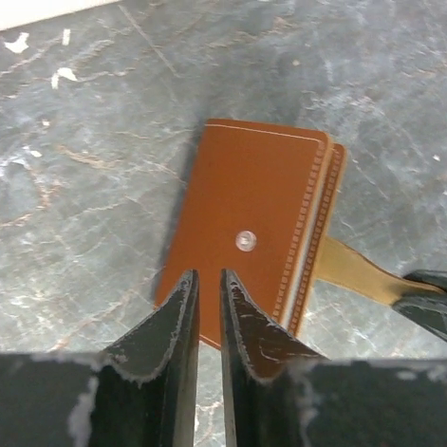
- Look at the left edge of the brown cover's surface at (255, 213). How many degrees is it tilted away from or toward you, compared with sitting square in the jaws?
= away by 39°
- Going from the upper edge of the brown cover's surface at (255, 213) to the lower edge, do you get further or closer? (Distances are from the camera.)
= closer
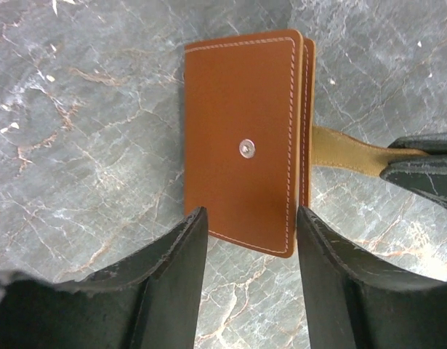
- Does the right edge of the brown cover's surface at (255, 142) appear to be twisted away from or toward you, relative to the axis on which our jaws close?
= toward
